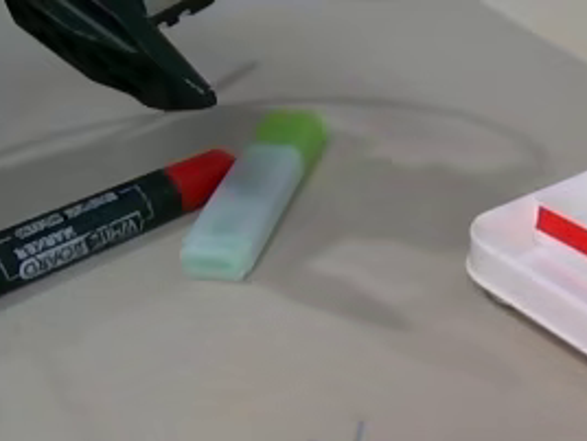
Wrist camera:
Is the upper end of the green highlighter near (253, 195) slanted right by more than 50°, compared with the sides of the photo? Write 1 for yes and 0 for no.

0

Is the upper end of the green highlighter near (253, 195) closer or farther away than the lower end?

Farther away.

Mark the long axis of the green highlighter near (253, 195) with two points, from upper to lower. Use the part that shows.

(309, 107) and (200, 282)

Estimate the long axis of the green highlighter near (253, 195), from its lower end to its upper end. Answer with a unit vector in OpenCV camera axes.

(0.30, -0.51, 0.81)

